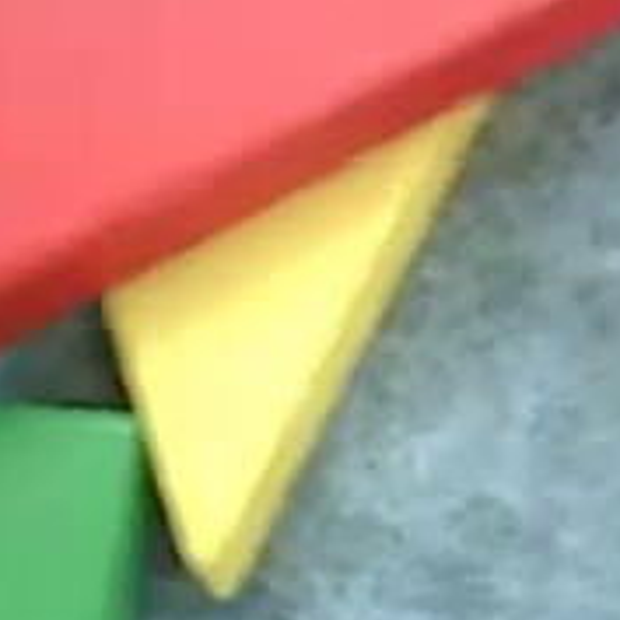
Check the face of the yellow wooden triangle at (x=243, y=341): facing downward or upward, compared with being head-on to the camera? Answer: Upward.
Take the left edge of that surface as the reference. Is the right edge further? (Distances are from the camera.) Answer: No.
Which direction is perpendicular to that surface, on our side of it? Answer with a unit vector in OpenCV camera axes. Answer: (-0.17, -0.38, -0.91)
